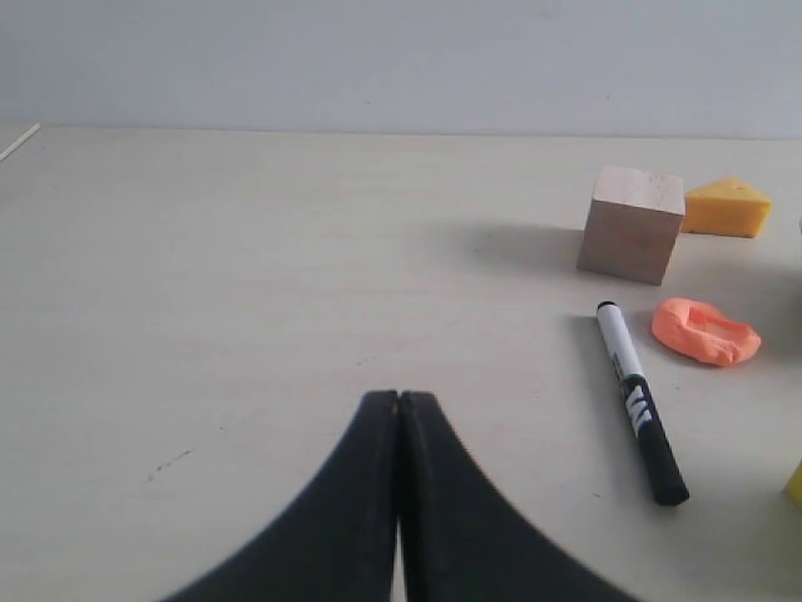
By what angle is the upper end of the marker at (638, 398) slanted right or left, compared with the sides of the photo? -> 19° left
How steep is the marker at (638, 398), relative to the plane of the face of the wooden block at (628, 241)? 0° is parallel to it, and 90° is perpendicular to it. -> 74°
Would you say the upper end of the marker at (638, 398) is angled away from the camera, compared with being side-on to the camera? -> yes
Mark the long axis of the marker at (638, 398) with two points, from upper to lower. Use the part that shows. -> (604, 301) and (675, 505)
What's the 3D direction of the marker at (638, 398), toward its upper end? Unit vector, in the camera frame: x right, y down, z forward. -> [0.06, -0.62, 0.79]
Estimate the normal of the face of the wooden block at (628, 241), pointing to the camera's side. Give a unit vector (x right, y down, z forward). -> [-0.33, 0.59, -0.74]
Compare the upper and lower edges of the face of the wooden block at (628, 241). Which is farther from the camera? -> lower
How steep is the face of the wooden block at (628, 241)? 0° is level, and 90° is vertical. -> 89°
